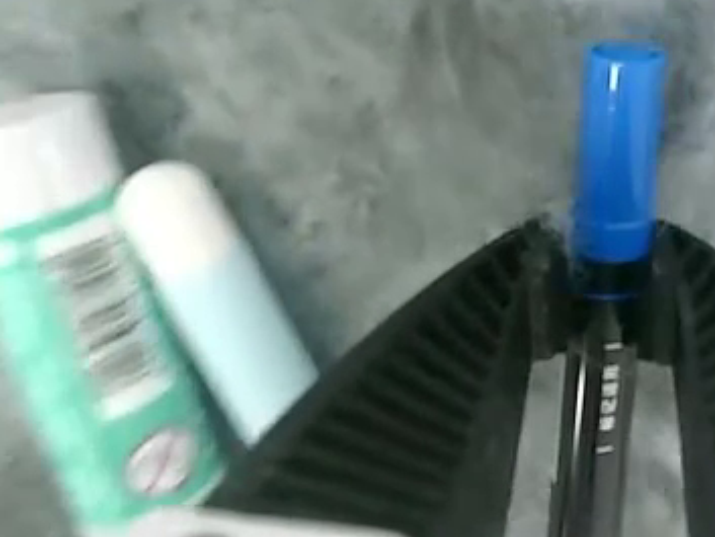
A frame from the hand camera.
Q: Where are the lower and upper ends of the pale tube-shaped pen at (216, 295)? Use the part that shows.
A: (288, 420) and (144, 168)
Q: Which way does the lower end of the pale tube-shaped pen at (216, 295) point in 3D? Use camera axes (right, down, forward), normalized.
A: (0.42, 0.83, 0.37)
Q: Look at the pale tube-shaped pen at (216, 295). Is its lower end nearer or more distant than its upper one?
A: More distant.
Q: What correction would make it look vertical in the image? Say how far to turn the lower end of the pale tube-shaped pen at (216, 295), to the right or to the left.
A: Turn it 30° left.
